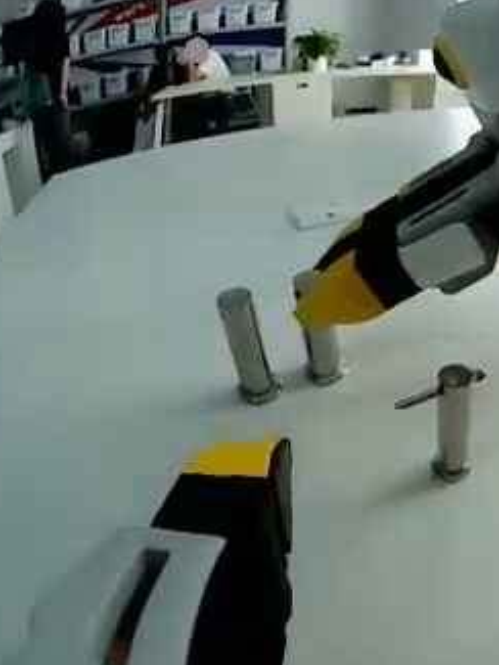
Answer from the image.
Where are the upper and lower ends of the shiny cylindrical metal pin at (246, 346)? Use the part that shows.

(232, 289) and (263, 403)

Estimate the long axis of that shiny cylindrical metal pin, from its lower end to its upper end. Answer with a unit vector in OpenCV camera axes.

(-0.19, -0.80, -0.57)

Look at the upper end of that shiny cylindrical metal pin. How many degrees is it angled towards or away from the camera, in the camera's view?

37 deg towards the camera

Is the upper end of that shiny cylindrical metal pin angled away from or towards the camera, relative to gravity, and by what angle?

1 deg away from the camera

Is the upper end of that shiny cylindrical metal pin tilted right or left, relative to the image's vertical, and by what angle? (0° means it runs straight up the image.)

15 deg left

